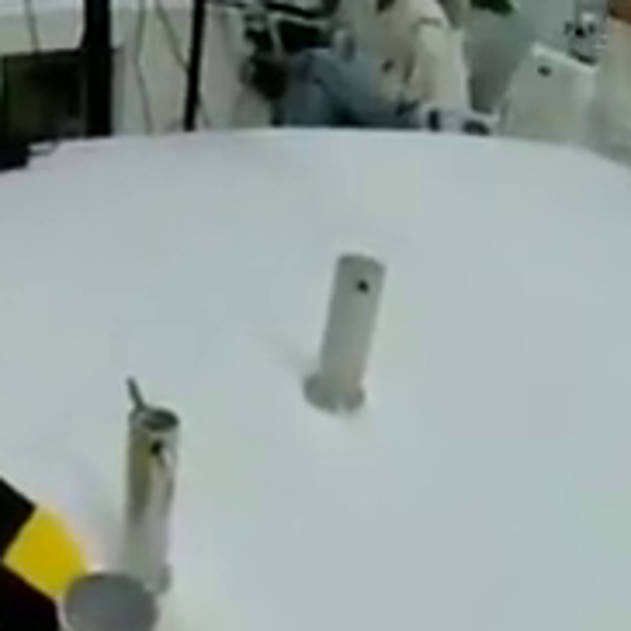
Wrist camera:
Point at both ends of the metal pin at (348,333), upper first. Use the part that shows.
(363,256) and (330,411)

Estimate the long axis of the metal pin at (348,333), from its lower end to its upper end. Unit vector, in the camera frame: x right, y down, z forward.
(0.17, -0.87, -0.46)

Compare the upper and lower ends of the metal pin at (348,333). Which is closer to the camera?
upper

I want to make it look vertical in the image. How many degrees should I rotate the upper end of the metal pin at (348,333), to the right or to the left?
turn it 12 deg left

